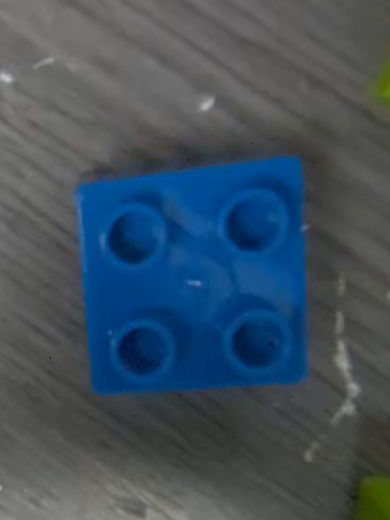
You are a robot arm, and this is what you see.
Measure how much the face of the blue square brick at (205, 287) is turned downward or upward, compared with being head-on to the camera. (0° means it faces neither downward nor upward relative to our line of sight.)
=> 11 deg down
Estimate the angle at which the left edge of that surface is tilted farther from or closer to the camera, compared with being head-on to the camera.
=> 8 deg closer
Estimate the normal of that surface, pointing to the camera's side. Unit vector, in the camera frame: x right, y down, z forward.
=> [0.12, 0.15, -0.98]
